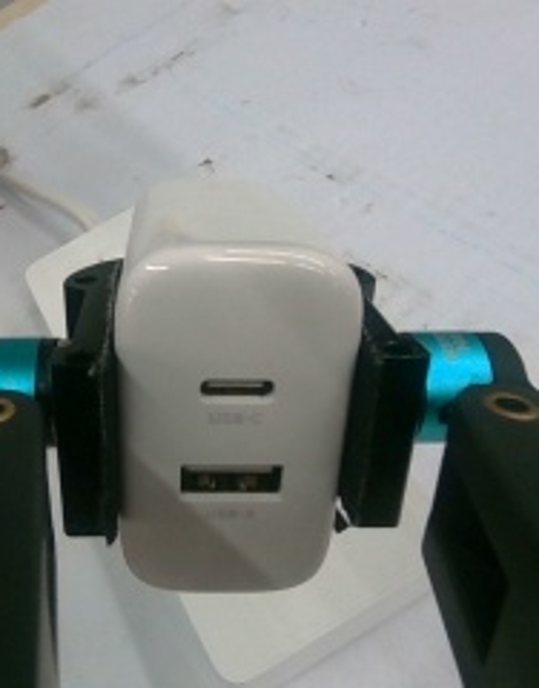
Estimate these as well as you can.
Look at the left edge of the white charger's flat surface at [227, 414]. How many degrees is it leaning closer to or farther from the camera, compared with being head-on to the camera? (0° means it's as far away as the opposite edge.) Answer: 4° closer to the camera
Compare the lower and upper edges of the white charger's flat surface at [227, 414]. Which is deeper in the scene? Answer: the lower edge
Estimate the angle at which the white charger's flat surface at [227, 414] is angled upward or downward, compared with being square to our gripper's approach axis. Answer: 2° downward
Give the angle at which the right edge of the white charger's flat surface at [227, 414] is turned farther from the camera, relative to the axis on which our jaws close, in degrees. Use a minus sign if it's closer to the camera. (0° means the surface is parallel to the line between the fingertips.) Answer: -2
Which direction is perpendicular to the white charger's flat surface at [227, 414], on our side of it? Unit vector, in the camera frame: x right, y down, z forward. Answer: x=0.13, y=0.34, z=-0.93
